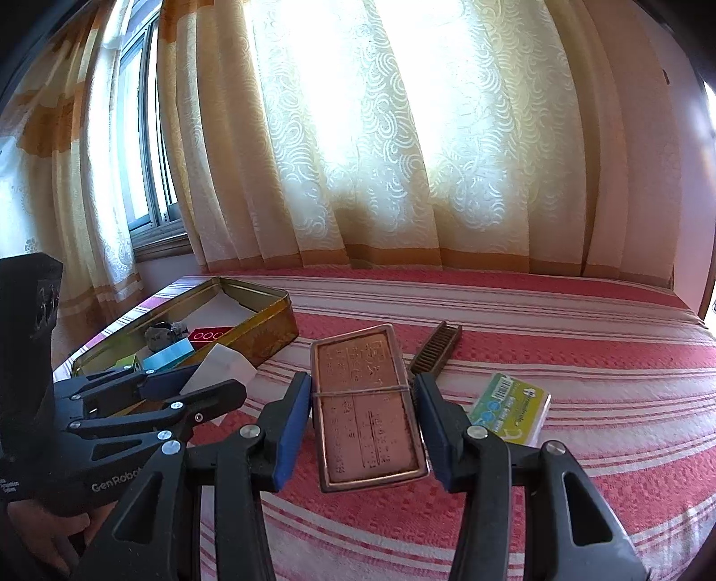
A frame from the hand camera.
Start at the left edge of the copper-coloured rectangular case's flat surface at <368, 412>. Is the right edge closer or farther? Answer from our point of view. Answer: Closer
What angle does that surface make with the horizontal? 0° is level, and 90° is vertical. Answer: 21 degrees
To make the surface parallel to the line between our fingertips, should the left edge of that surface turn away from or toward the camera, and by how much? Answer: Turn it 10 degrees toward the camera
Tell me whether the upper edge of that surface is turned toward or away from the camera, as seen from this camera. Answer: Away
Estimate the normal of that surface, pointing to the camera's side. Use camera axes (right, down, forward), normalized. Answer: [-0.18, -0.68, -0.71]
